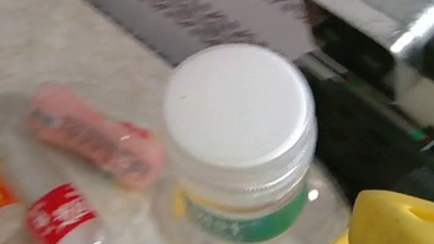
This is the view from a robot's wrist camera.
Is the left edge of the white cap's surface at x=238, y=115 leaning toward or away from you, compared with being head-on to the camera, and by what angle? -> 0°
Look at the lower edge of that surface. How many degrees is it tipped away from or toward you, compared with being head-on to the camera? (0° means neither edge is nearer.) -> 24° toward me
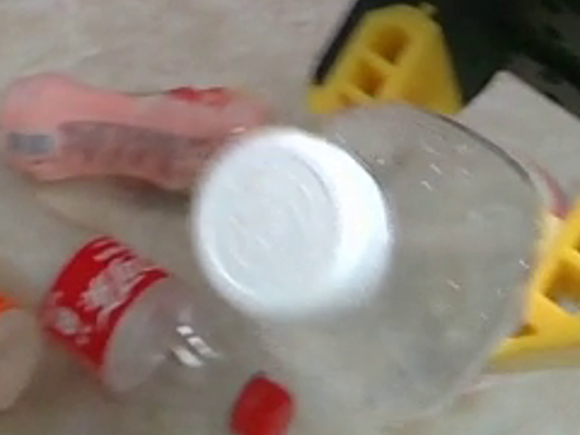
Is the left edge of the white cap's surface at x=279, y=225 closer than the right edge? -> no
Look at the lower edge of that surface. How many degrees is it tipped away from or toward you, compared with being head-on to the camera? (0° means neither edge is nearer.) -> 6° toward me
